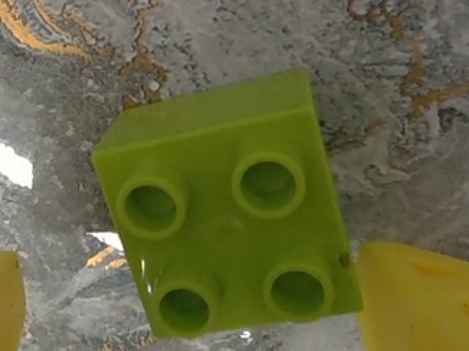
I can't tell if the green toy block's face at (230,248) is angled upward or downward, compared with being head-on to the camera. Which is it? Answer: Down
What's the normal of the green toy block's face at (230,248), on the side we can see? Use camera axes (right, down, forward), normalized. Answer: (-0.09, 0.37, -0.92)
